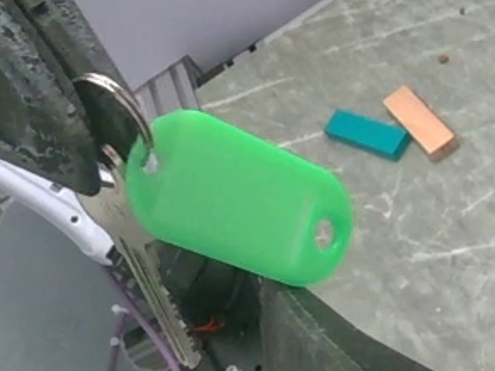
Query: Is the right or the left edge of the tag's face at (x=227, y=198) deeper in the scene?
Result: The right edge
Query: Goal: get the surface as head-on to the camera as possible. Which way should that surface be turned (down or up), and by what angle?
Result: Turn it 9 deg up
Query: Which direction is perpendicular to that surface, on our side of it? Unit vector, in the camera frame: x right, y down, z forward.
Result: x=0.20, y=0.14, z=-0.97
